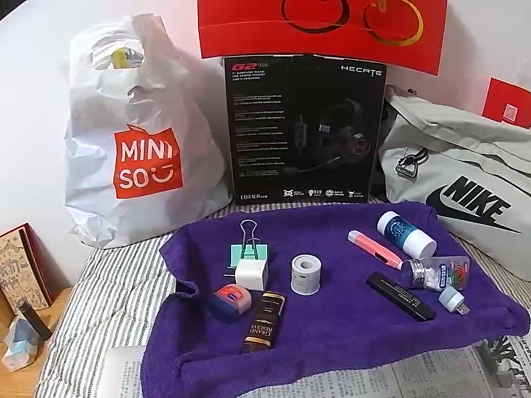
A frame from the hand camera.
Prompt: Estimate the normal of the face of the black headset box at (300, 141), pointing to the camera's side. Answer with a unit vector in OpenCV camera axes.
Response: [0.04, 0.46, -0.89]

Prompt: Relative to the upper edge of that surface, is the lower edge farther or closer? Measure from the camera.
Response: farther

